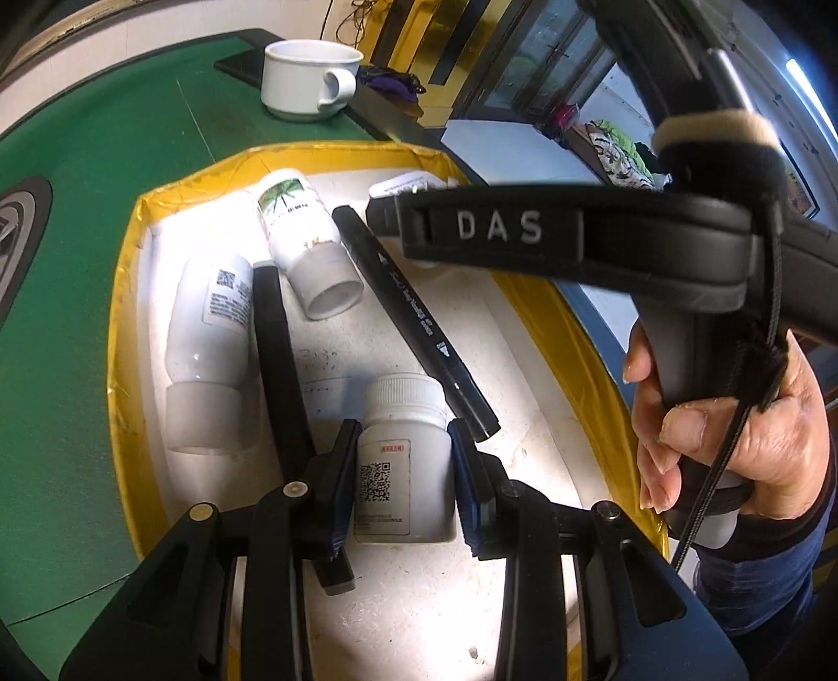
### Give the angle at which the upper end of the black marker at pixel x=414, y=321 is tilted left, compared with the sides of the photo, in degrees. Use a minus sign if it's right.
34

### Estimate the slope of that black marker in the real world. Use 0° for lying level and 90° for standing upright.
3°

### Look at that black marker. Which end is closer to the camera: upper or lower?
the lower end

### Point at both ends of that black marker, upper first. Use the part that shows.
x=336, y=208 and x=490, y=436

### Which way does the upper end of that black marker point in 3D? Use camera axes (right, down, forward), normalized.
[-0.55, -0.82, 0.16]

